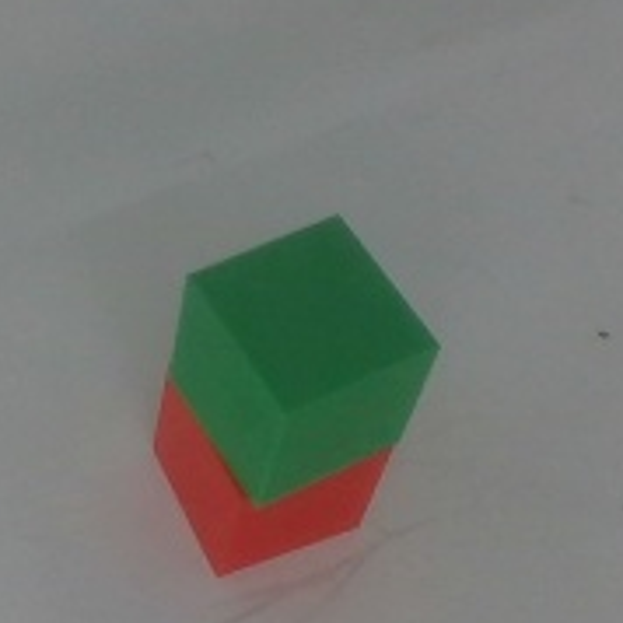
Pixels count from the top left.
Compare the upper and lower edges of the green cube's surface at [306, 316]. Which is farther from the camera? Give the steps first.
Normal (right, down, forward): (0.14, -0.53, -0.84)
Result: upper
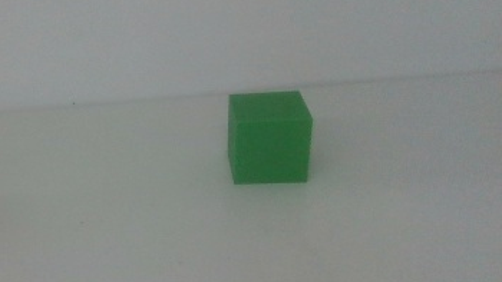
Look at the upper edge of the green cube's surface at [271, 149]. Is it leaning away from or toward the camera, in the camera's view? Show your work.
Normal (right, down, forward): (0.11, 0.52, -0.85)
Result: toward
